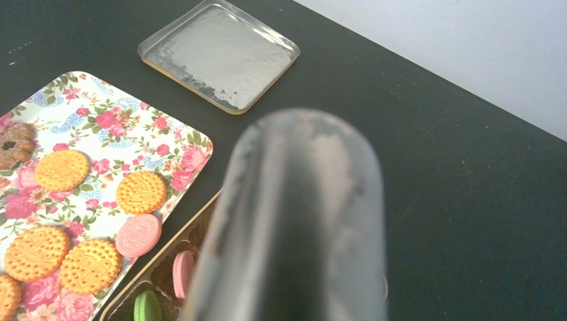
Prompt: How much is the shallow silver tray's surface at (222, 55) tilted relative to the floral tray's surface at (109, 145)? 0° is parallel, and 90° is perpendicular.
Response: 0 degrees

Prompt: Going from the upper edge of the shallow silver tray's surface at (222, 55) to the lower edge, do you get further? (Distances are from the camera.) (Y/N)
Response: N

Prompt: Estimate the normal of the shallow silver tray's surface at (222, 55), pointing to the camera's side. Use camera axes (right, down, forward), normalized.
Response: x=0.21, y=-0.49, z=-0.85

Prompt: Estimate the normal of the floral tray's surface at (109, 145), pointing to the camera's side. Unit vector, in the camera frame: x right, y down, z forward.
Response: x=0.22, y=-0.49, z=-0.84

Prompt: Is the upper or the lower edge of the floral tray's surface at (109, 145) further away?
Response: the upper edge

